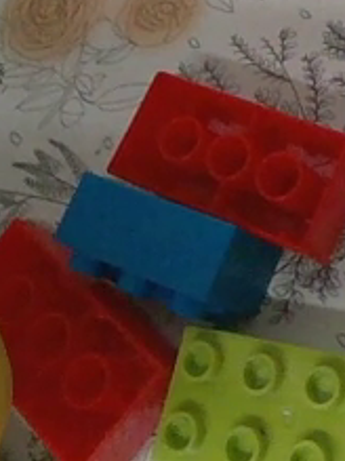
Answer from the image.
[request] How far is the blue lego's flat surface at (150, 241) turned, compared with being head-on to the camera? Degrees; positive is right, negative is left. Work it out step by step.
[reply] Normal (right, down, forward): [-0.48, -0.20, -0.86]
Result: -31
